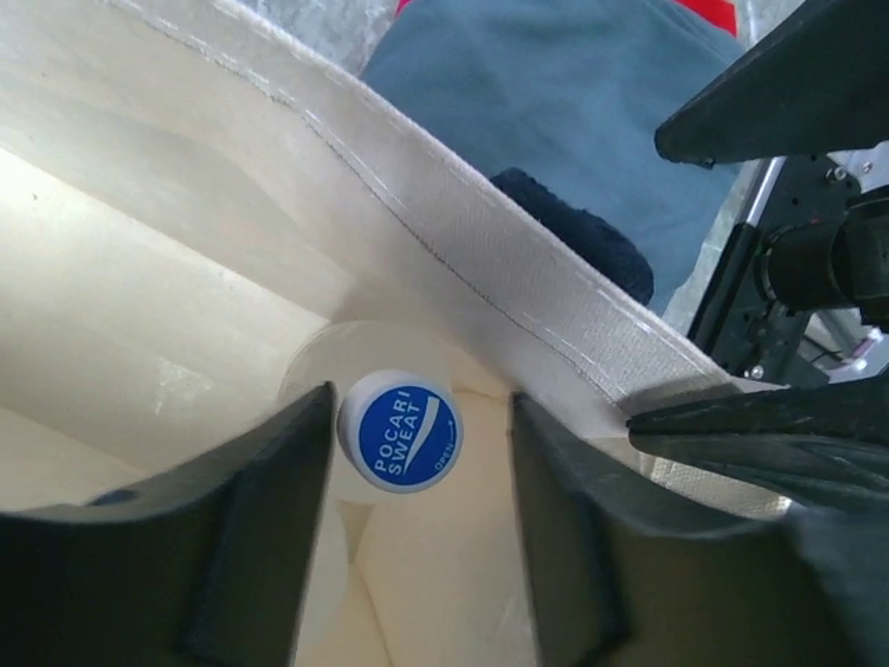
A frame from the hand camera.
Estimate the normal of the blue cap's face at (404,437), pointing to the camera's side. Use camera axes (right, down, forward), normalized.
[0.26, -0.02, -0.97]

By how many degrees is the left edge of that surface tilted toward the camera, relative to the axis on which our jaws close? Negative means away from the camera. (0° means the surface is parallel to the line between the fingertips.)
15

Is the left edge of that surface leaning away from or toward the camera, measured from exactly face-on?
Toward

